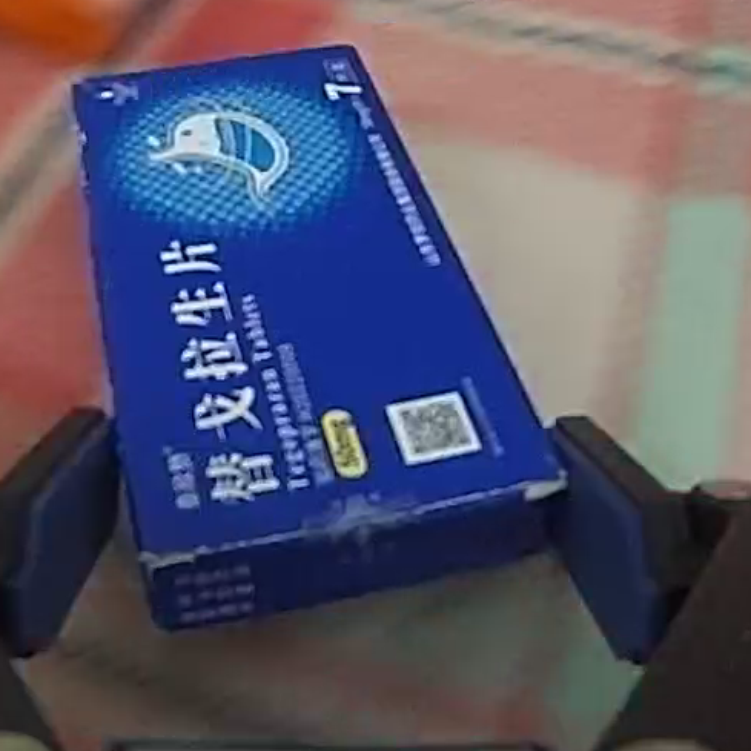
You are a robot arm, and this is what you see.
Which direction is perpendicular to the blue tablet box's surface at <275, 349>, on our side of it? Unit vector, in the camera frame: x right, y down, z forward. (0.02, -0.62, -0.78)
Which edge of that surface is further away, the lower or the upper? the upper edge
